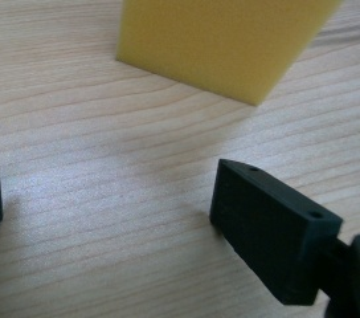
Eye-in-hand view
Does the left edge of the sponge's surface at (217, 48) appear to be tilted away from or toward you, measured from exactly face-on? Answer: away from me
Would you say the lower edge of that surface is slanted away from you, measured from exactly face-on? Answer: yes
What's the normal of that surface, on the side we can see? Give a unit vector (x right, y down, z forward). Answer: (-0.25, 0.79, -0.56)
